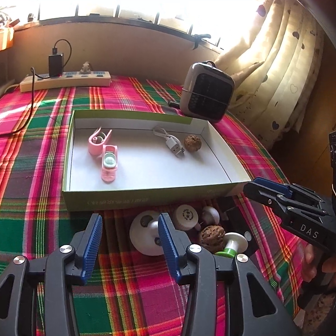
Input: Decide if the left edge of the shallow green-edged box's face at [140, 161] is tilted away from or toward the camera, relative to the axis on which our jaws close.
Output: toward
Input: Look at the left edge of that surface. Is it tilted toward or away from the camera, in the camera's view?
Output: toward
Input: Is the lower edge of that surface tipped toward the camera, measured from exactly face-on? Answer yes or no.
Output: yes
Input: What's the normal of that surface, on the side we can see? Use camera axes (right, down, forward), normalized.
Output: [0.35, -0.65, -0.67]
